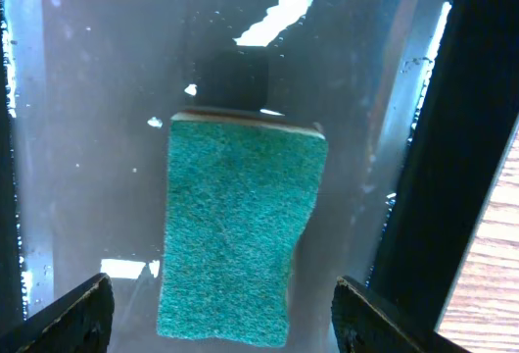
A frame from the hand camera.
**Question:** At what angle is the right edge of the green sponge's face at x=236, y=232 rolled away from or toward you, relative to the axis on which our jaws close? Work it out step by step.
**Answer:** Normal (right, down, forward): (0.09, 0.24, -0.97)
Line between the fingertips: (0.99, 0.01, 0.11)
Result: Toward by 1 degree.

